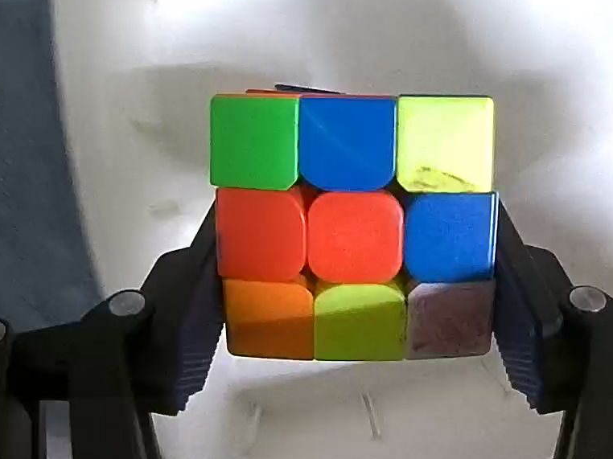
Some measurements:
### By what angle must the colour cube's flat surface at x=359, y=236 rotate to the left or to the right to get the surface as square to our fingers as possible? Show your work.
Normal (right, down, forward): [-0.08, 0.29, -0.95]
Fingers: [0.07, -0.54, 0.84]
Result: 0 degrees

